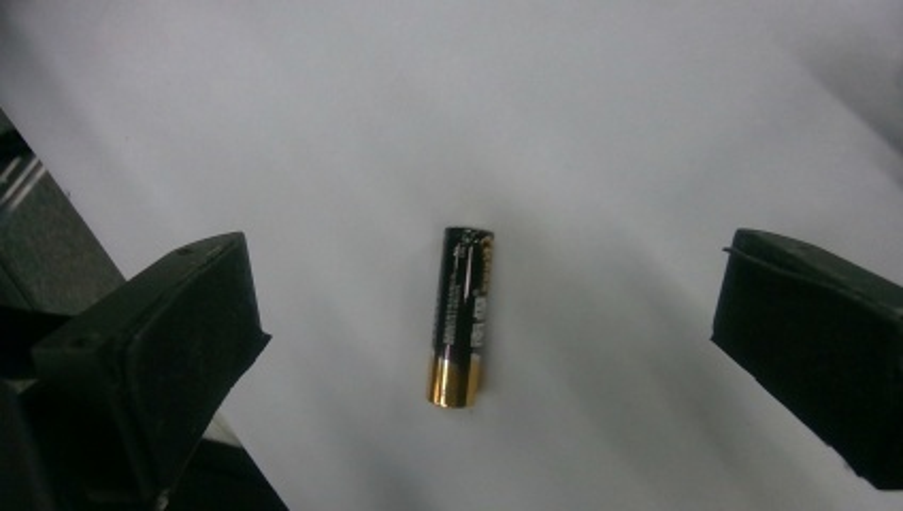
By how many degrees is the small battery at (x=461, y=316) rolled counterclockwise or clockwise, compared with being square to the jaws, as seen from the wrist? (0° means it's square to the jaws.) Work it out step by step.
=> Ends: upper (x=470, y=228); lower (x=452, y=408)
Axis, lower to upper (right, down, forward): x=0.10, y=-0.99, z=-0.03
Fingers: x=-0.01, y=-0.31, z=0.95
Result: CW by 5 degrees
